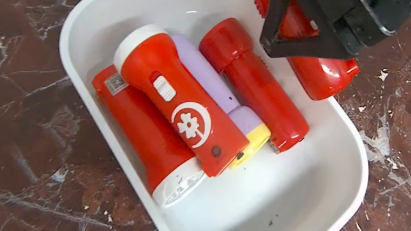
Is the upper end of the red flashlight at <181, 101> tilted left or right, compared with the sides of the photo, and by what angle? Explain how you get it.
Ends: upper <127, 36>; lower <234, 164>
Result: 40° left
